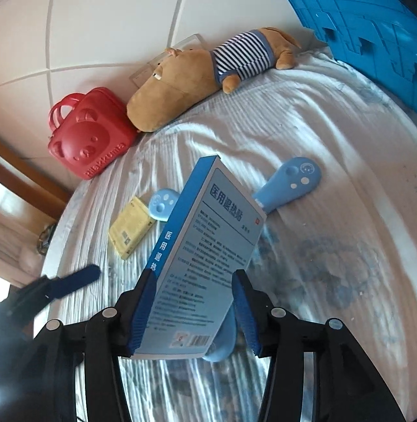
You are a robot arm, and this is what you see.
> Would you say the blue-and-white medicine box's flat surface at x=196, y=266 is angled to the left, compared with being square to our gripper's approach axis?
no
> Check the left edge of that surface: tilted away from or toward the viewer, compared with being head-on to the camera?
toward the viewer
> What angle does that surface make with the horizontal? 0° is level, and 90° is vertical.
81°
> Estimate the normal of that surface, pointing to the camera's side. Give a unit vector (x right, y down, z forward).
(0.68, 0.04, -0.73)
